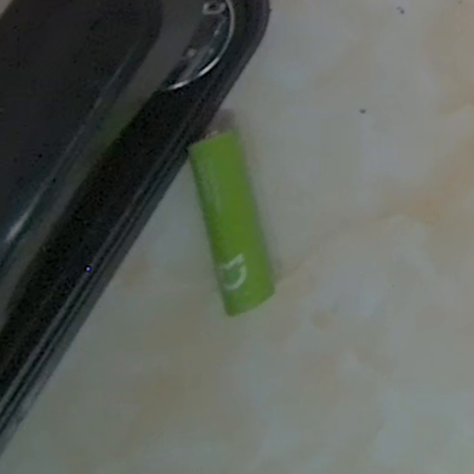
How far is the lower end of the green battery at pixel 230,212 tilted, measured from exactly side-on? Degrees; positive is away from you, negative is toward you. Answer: 2
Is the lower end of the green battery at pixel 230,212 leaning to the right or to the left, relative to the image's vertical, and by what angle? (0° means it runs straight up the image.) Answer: 12 degrees right
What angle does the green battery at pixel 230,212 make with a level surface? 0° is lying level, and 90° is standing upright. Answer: 0 degrees
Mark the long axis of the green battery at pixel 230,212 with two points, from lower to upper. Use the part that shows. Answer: 251,309 and 209,119
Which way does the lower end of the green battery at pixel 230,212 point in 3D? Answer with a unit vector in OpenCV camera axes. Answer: x=0.32, y=0.95, z=0.05
